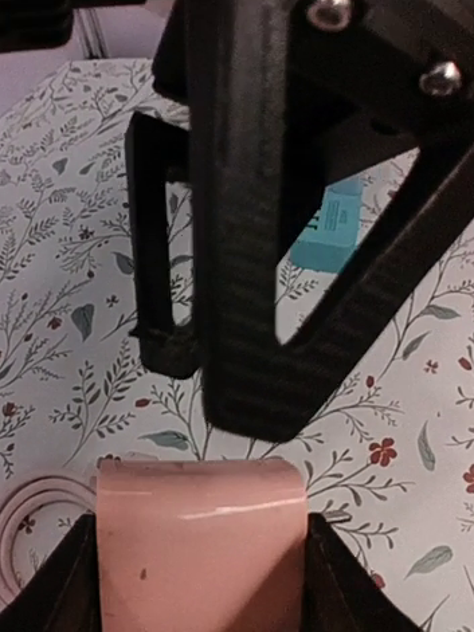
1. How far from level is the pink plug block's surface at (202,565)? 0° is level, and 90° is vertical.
32 degrees.
